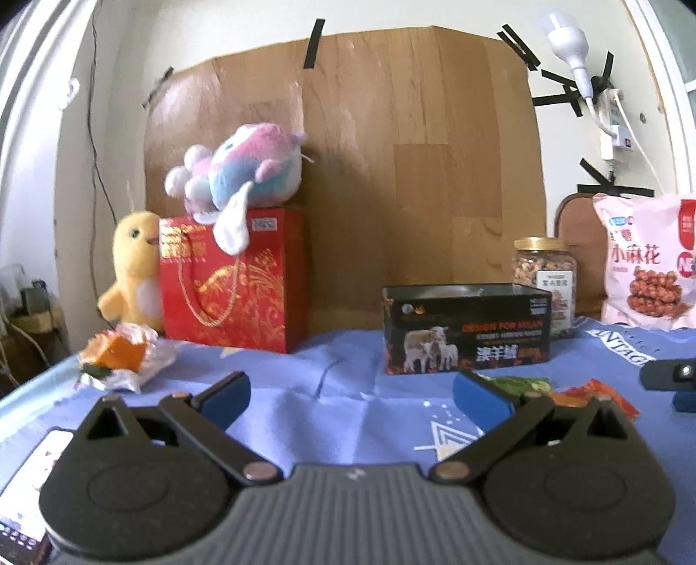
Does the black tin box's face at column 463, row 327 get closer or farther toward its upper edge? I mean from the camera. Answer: Closer.
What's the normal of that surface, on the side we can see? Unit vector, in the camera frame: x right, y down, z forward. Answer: [-0.07, 0.08, -0.99]
